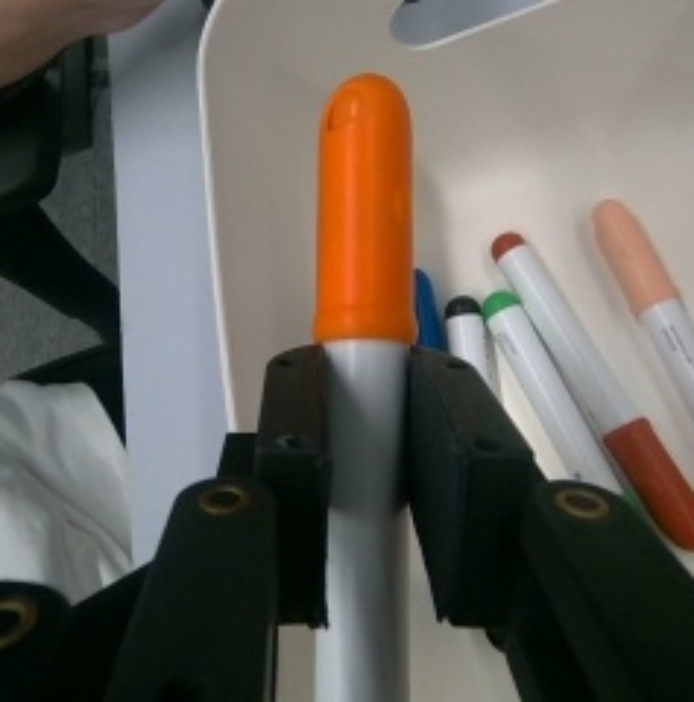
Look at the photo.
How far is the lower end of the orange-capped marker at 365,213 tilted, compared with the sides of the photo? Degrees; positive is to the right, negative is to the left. 0
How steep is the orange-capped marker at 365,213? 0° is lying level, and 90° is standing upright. 1°
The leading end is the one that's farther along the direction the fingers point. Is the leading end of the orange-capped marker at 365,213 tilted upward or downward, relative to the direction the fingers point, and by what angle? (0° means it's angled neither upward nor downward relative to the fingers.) 60° up
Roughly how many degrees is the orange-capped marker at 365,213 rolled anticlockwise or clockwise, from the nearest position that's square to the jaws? 1° clockwise
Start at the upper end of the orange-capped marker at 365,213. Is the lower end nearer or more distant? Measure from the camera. nearer
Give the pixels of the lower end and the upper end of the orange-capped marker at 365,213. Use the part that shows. 366,341 and 364,74
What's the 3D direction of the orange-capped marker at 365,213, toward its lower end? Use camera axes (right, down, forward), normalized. x=0.00, y=0.98, z=-0.21
